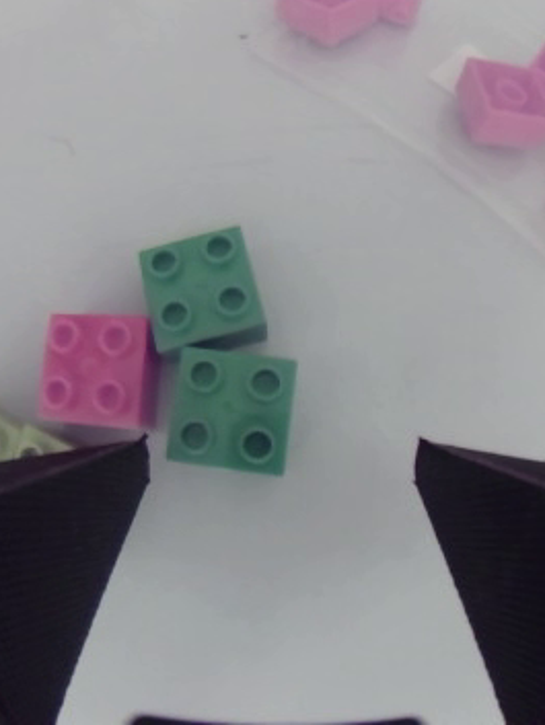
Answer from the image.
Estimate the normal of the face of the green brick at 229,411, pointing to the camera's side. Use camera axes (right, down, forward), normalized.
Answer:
x=-0.01, y=-0.17, z=-0.98
